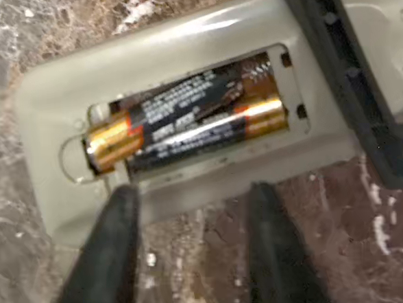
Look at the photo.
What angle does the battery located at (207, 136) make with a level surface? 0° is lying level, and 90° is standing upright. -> 18°.
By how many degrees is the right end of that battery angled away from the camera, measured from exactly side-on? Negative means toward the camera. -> -3
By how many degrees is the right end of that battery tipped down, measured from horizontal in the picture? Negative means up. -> -21
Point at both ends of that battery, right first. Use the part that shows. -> (284, 106) and (127, 166)
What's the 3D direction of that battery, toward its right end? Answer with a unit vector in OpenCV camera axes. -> [0.95, -0.32, -0.07]
